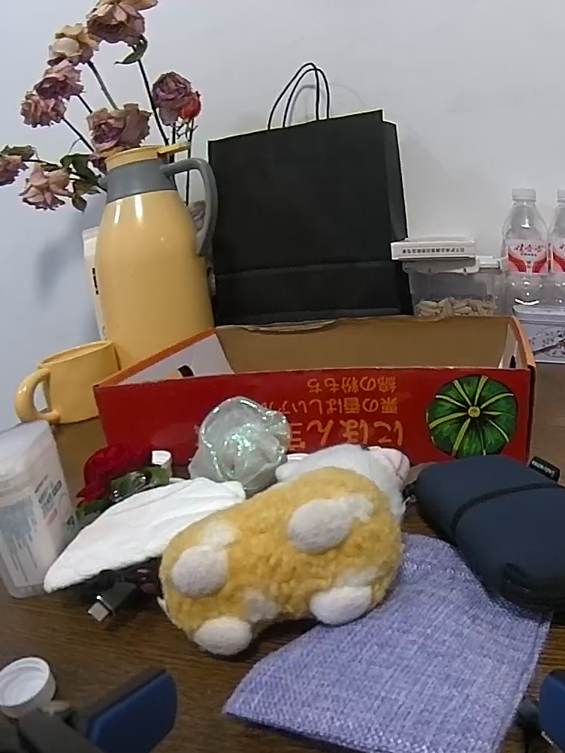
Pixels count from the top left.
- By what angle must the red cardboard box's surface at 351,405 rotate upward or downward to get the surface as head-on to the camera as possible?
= turn it up by 21 degrees
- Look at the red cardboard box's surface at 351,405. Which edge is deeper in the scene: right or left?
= left
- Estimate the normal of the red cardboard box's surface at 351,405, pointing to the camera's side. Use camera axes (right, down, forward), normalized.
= x=-0.31, y=0.30, z=-0.90
